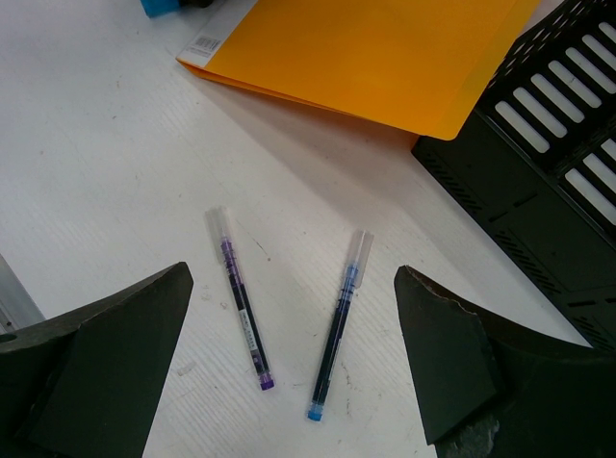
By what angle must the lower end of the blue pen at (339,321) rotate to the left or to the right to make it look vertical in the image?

Turn it 15 deg right.

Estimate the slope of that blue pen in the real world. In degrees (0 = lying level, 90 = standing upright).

3 deg.

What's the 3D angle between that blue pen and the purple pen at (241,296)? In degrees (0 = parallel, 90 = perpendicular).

36 deg.

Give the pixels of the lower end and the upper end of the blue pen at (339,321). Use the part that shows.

(312,420) and (364,230)

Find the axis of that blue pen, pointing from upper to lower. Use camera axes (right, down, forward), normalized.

(-0.29, 0.90, -0.31)

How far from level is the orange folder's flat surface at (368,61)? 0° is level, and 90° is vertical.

19 deg.

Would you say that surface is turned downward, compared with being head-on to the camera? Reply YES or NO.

NO

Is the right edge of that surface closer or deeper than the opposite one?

Closer.

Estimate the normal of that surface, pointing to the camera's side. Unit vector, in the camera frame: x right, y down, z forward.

(-0.28, -0.39, -0.88)

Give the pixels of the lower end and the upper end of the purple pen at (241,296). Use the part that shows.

(268,389) and (215,208)

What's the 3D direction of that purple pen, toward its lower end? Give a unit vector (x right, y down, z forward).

(0.32, 0.90, -0.30)

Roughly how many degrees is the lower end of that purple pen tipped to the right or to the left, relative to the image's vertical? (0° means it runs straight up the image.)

16 deg right.

